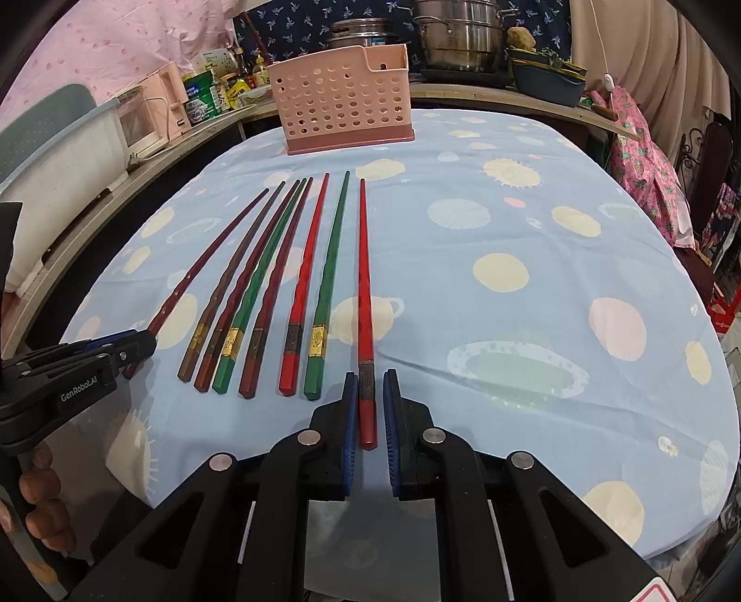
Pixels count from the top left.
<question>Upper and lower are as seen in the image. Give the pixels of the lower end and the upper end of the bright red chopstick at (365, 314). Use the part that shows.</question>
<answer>(369, 450) and (362, 178)</answer>
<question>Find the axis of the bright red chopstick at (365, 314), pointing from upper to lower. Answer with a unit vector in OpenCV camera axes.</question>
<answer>(0.03, 0.74, -0.67)</answer>
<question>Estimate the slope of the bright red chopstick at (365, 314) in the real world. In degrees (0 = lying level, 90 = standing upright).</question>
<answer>0°</answer>
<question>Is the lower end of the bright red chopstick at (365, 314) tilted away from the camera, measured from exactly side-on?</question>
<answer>No</answer>
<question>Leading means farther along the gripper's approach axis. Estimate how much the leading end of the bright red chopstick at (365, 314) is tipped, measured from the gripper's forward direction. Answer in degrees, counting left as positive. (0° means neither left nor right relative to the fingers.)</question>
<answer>2</answer>
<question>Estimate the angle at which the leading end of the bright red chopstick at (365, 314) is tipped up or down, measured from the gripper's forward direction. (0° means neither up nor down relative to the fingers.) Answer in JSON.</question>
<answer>{"direction": "up", "degrees": 35}</answer>
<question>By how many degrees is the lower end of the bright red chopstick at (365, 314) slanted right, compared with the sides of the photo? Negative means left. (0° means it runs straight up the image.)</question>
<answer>1</answer>
